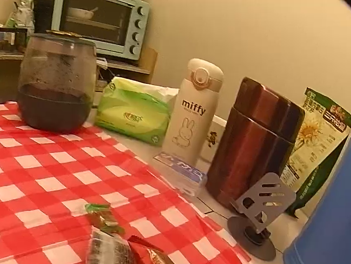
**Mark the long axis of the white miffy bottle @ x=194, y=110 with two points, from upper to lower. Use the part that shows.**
x=209, y=62 and x=176, y=158

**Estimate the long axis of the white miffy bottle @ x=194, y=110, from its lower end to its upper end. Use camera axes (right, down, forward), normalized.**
x=0.35, y=-0.90, z=-0.27

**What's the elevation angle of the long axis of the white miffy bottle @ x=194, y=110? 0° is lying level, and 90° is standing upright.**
89°

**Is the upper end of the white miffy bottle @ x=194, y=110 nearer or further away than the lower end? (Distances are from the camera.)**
nearer

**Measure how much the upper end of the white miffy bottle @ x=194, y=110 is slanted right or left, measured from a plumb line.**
0°

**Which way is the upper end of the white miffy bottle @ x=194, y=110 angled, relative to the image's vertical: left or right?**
right

